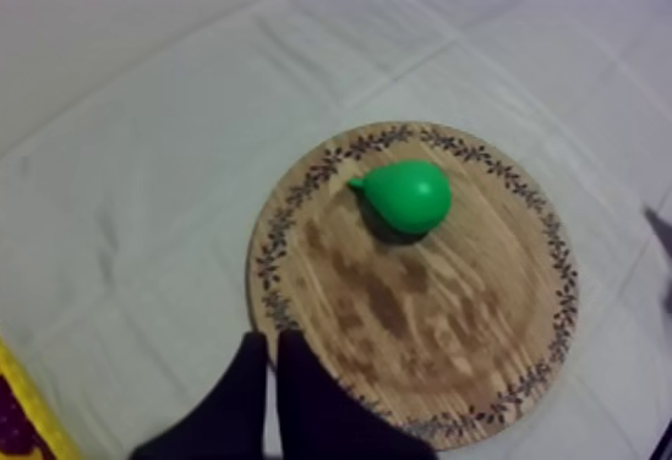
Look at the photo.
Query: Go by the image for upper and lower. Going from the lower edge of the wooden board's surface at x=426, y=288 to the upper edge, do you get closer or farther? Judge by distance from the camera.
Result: Farther.
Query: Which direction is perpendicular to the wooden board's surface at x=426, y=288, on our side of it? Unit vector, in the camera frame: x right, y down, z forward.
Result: (0.06, -0.39, -0.92)
